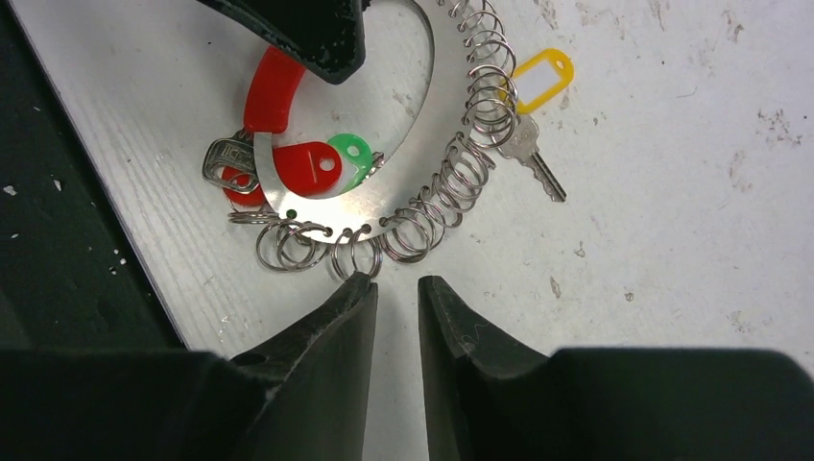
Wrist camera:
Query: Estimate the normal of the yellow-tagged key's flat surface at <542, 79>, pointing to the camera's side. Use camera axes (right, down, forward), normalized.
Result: (0.26, -0.13, -0.96)
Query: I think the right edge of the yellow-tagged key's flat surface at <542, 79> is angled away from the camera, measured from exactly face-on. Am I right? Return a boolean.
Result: True
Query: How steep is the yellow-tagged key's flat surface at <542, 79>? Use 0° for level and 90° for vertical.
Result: 2 degrees
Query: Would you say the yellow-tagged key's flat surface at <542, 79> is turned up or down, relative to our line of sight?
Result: Up
